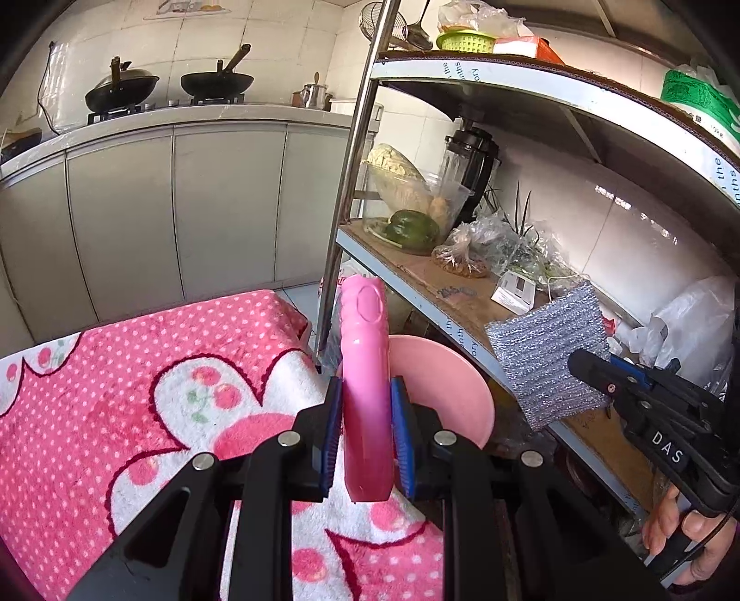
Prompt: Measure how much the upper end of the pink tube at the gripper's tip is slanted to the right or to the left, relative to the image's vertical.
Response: 3° to the left

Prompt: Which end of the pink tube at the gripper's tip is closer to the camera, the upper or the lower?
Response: The lower end

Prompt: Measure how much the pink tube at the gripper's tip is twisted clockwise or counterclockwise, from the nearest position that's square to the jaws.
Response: 4° counterclockwise

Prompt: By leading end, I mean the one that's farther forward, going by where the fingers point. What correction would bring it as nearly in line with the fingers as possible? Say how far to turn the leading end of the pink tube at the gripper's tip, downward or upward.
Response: Turn it 48° downward

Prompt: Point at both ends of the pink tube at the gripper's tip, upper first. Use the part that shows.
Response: [361, 274] and [371, 501]

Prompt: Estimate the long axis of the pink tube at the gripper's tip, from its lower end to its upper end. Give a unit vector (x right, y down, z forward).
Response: x=-0.05, y=-0.87, z=0.50

